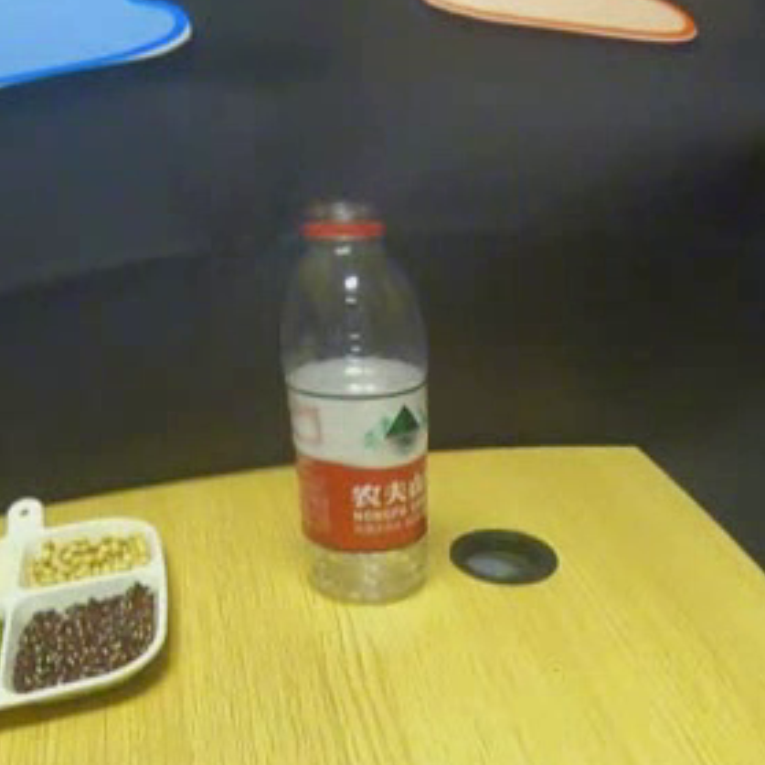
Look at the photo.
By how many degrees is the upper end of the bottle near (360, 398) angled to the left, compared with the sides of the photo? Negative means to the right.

4

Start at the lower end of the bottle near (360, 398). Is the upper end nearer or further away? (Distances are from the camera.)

nearer

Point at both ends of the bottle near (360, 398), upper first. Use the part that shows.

(340, 201) and (370, 601)

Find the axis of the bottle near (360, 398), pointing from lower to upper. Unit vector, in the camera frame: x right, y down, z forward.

x=-0.03, y=-0.98, z=-0.19

